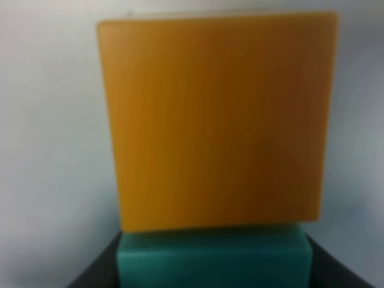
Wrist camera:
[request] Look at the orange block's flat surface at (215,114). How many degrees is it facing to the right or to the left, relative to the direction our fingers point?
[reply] 0°
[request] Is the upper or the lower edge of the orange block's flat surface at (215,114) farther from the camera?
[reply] the lower edge
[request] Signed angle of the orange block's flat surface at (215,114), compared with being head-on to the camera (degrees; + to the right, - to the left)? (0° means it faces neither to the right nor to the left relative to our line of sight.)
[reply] 5
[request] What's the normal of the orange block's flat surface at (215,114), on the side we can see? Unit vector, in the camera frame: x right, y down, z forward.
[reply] x=0.01, y=0.38, z=-0.93
